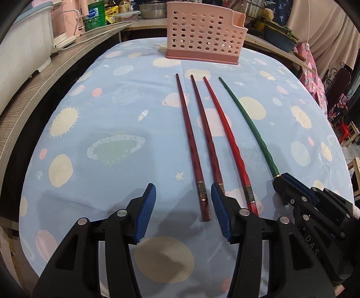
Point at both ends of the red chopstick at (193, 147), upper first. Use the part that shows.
(176, 73) and (207, 221)
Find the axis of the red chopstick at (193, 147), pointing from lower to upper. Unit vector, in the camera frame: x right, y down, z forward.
[-0.13, -0.86, 0.50]
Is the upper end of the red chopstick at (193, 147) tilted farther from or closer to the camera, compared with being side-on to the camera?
farther from the camera
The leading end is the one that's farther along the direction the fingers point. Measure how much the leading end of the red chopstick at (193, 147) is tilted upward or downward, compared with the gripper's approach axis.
upward by 44 deg
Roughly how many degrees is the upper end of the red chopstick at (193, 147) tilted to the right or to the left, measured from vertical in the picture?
to the left by 12 deg
